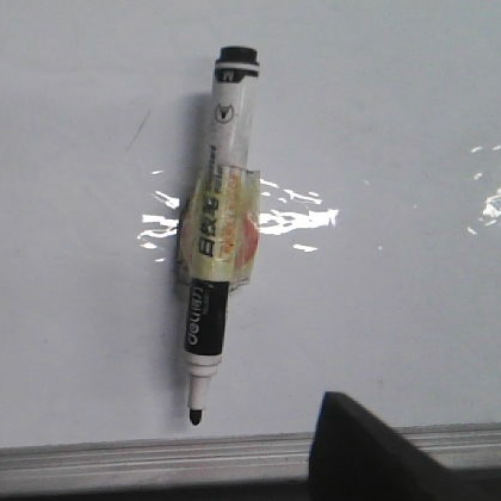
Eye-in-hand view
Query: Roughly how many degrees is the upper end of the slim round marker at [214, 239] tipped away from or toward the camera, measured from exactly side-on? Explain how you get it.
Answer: Ends: upper [236, 46]; lower [193, 424]
Axis, lower to upper (right, down, forward): [0.12, -0.98, -0.14]
Result: 8° toward the camera
